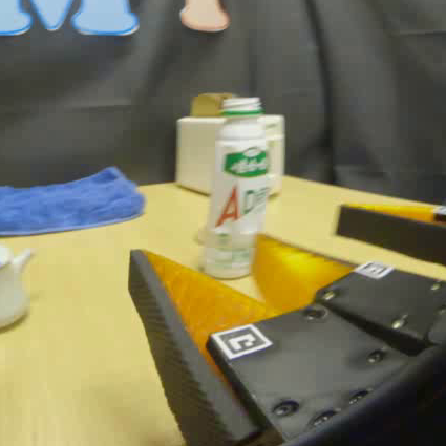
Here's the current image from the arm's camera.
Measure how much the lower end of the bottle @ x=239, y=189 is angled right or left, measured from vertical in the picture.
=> 6 degrees left
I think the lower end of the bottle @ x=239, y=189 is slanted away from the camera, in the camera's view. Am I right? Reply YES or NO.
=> YES
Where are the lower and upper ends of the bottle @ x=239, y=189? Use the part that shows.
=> x=223, y=278 and x=243, y=98
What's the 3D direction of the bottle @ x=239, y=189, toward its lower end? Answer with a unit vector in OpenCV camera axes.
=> (-0.10, 0.96, 0.26)
